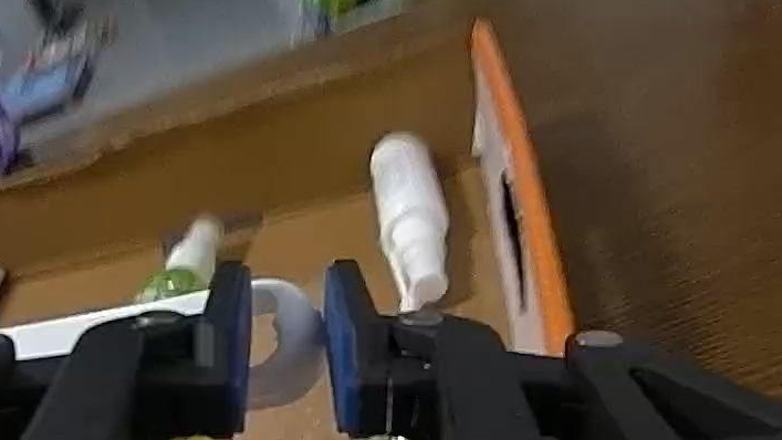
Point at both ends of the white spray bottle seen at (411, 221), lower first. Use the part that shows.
(426, 309) and (395, 133)
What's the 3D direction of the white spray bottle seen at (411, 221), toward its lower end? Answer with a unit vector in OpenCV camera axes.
x=0.11, y=0.71, z=-0.70
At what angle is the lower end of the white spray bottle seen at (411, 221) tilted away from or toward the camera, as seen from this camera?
45° toward
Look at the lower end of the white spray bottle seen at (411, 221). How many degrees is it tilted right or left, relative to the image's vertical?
10° right
